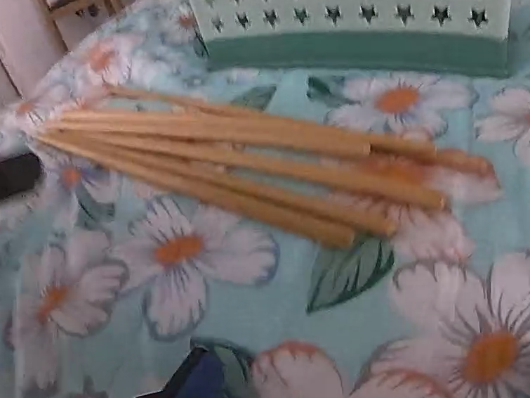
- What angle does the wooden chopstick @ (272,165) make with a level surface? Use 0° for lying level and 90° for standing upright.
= 0 deg
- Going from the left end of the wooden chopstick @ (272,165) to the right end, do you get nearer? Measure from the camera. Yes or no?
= yes
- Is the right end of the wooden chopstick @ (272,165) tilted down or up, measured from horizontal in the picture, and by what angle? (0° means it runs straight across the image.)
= 10 deg down
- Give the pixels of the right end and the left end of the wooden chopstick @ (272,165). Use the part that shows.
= (448,201) and (97,136)
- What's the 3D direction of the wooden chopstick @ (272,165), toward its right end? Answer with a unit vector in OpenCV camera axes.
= (0.83, 0.19, -0.52)
